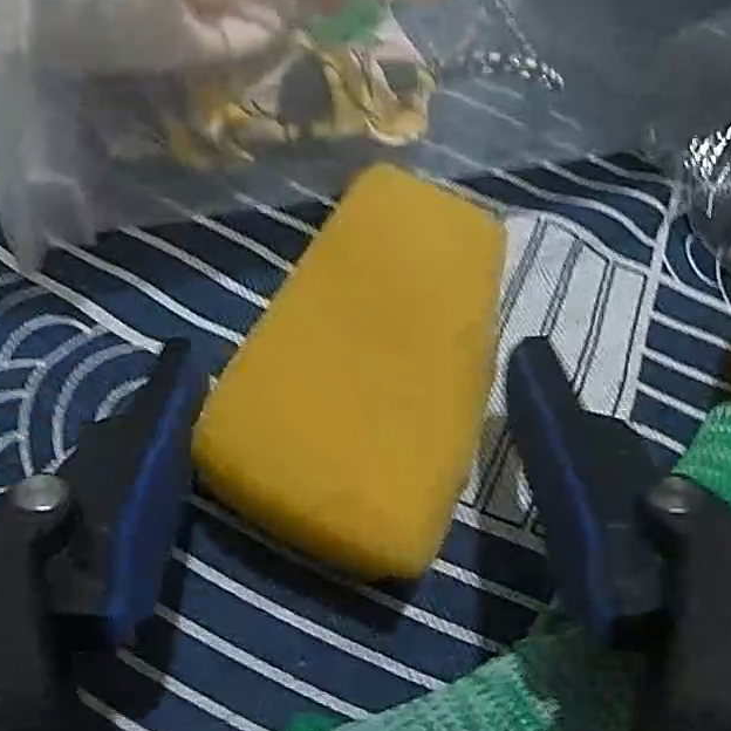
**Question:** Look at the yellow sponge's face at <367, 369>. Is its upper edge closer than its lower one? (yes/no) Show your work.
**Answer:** Normal (right, down, forward): [0.15, -0.44, -0.88]
Result: No.

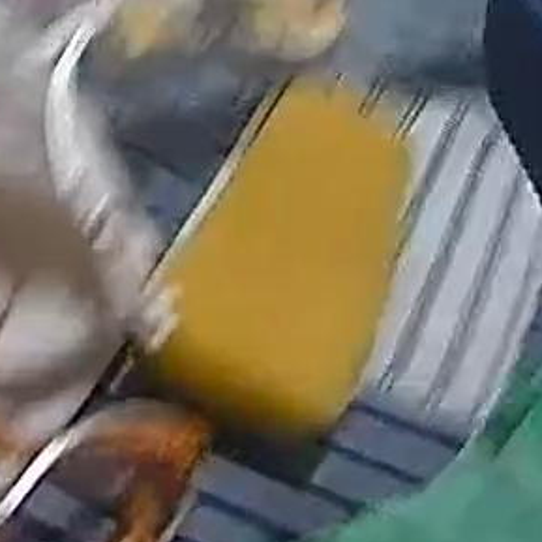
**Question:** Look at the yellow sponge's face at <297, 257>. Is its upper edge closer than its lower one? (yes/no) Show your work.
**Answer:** Normal (right, down, forward): [0.21, -0.42, -0.88]
Result: No.

